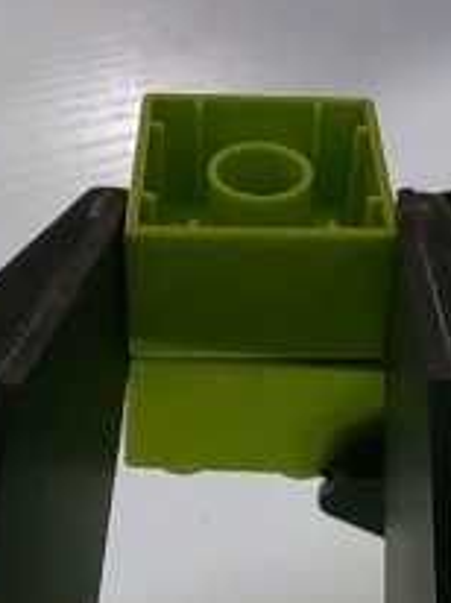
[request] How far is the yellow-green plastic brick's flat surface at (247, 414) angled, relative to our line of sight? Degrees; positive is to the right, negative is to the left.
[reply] -1
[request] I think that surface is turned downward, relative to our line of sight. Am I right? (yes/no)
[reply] Yes
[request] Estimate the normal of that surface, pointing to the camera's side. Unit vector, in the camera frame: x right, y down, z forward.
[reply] (-0.03, 0.68, -0.73)
